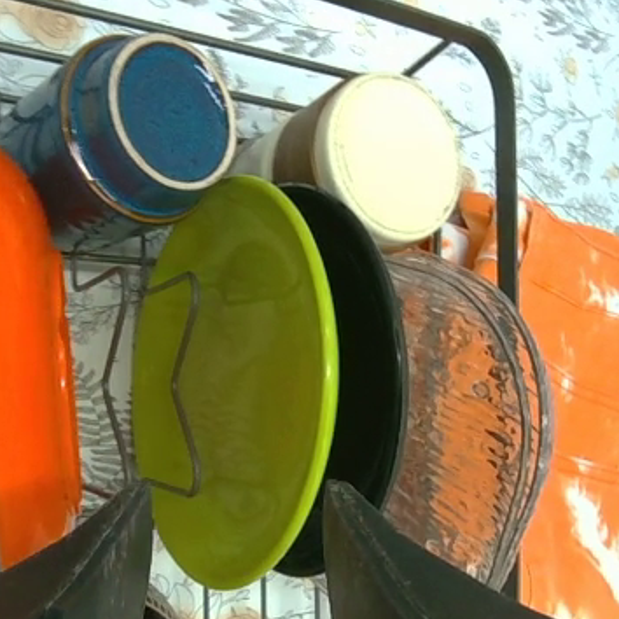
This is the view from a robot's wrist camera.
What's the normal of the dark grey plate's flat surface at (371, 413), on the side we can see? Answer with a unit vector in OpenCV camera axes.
[-0.37, -0.07, -0.93]
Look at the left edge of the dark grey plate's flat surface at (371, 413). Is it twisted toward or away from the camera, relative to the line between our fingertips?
away
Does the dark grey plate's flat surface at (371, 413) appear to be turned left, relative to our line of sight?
yes
